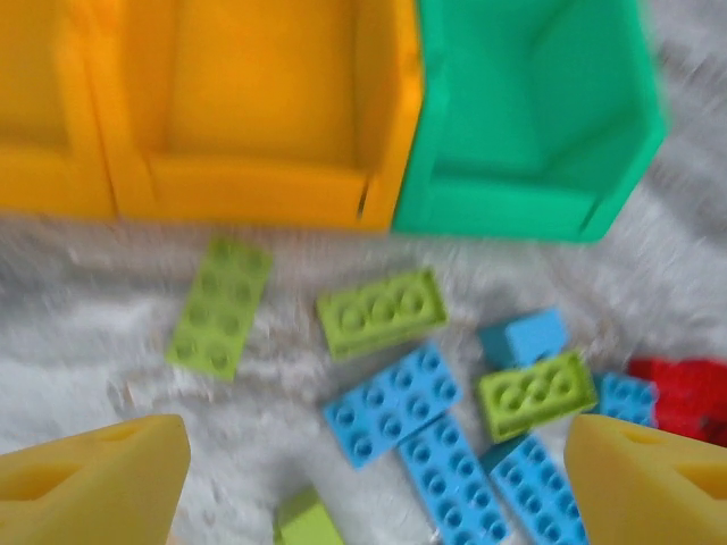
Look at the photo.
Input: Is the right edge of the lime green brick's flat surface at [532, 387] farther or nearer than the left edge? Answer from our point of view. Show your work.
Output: Normal (right, down, forward): x=0.18, y=-0.22, z=-0.96
Result: Farther.
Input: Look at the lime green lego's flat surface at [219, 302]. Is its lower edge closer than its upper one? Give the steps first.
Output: Normal (right, down, forward): x=0.27, y=-0.23, z=-0.93
Result: Yes.
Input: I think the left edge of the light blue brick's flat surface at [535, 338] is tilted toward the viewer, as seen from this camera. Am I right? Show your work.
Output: Normal (right, down, forward): x=0.20, y=-0.22, z=-0.95
Result: Yes.
